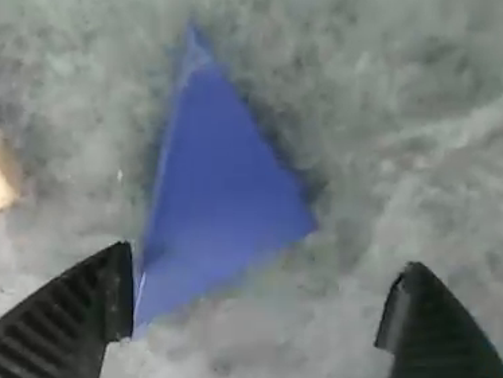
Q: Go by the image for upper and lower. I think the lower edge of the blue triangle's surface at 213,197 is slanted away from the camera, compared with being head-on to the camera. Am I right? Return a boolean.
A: True
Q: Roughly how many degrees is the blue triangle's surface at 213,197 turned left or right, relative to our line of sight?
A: Right by 4°
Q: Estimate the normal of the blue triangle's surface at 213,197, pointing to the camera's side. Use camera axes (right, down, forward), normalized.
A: (0.13, 0.38, -0.92)
